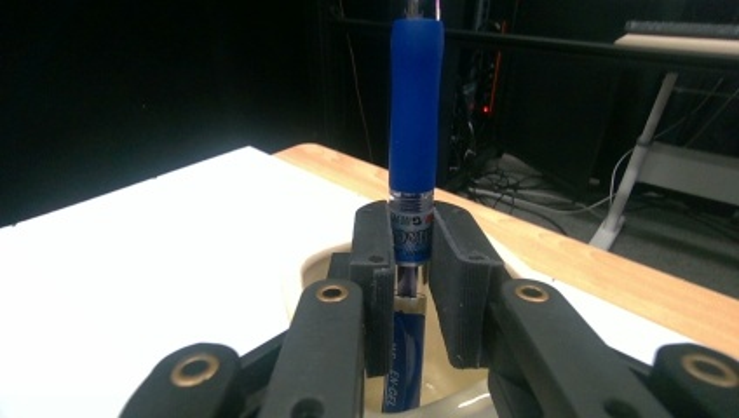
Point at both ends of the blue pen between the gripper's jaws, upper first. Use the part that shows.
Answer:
(417, 0) and (408, 413)
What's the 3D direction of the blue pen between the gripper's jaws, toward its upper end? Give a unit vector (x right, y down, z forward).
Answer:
(-0.02, -0.93, -0.36)
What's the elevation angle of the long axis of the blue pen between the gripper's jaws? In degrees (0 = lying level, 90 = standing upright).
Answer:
79 deg.
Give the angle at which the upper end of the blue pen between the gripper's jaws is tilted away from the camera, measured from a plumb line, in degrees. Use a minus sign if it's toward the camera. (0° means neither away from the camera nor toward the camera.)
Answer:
9
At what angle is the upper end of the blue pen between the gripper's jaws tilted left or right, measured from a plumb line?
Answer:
6 deg left.
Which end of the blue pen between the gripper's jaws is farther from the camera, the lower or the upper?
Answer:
Lower.
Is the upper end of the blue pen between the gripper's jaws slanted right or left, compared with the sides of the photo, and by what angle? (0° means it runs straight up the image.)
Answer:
1 deg right.
